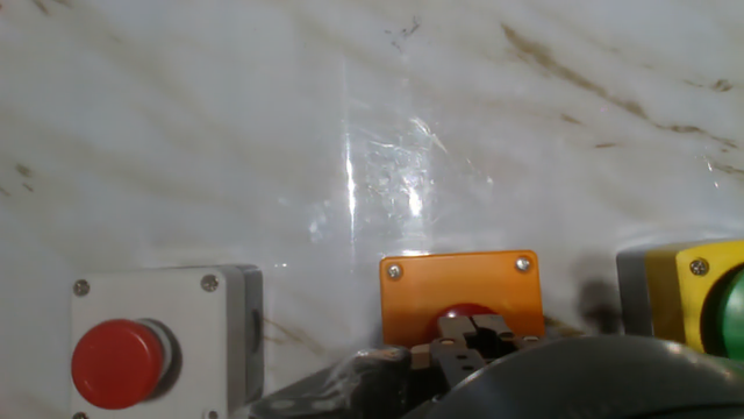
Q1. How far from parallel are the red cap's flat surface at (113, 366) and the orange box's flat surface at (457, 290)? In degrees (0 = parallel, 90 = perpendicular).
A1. 4 deg

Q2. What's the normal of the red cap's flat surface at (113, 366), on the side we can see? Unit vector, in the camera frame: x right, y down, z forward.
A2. (0.01, -0.09, -1.00)

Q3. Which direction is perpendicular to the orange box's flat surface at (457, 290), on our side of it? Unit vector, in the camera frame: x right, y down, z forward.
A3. (-0.04, -0.14, -0.99)

